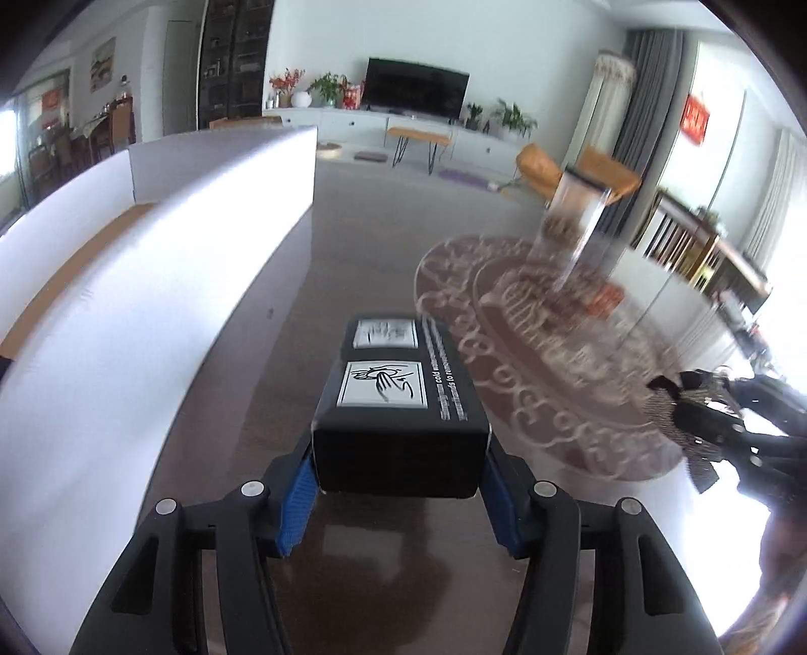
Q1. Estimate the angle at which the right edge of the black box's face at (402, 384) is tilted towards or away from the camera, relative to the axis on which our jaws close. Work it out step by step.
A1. Normal (right, down, forward): (0.03, -0.90, -0.42)
Line between the fingertips: (1.00, 0.01, 0.04)
Result: 0°

